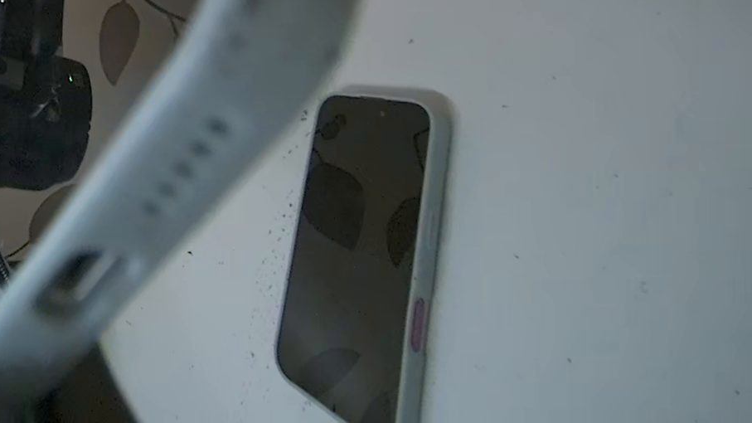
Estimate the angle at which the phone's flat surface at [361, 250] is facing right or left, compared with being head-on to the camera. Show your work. Normal (right, down, forward): (-0.62, -0.23, -0.75)
Result: Left by 40 degrees
